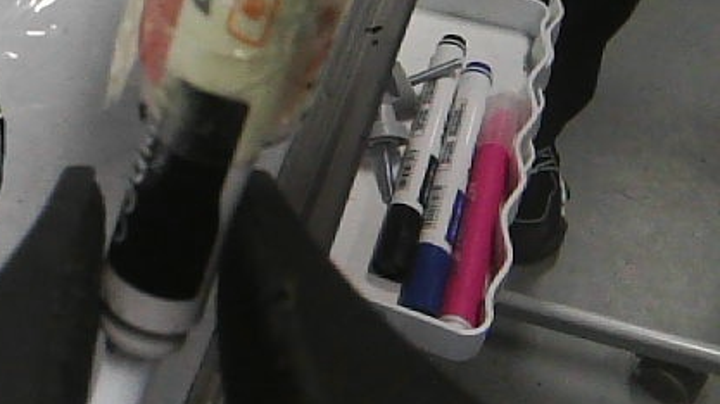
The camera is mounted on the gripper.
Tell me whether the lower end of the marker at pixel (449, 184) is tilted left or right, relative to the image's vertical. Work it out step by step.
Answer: Ends: lower (419, 311); upper (479, 62)
Result: Left
